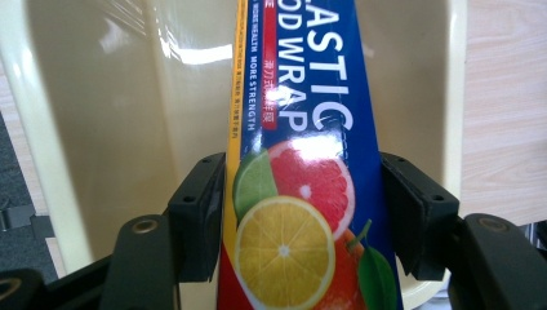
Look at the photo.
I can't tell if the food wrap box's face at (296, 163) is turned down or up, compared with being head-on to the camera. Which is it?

Up

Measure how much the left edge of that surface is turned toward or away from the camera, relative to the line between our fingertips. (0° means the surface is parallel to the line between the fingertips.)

Toward by 2°

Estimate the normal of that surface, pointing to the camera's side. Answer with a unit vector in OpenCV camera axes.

(0.04, -0.32, -0.95)

